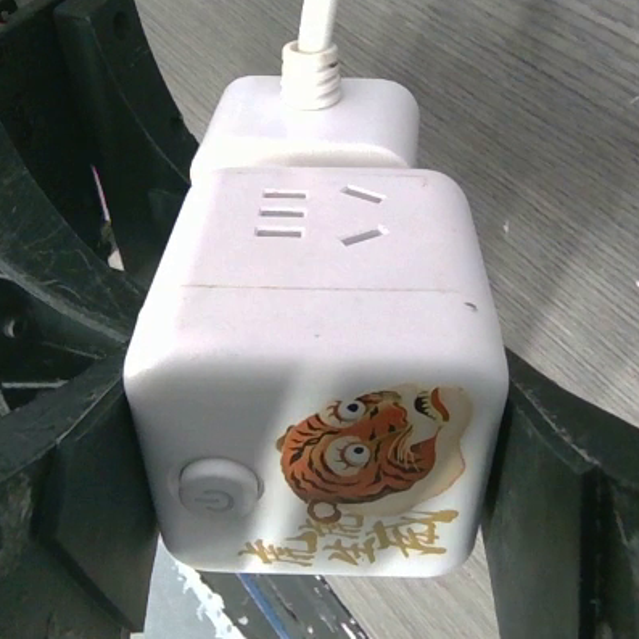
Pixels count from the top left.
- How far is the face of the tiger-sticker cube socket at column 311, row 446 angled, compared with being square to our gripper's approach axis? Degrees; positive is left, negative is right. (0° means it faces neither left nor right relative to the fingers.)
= 1
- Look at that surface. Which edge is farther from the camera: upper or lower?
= lower
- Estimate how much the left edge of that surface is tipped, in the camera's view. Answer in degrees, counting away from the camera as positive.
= 4
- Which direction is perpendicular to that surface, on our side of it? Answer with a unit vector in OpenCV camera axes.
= (-0.04, 0.59, -0.81)
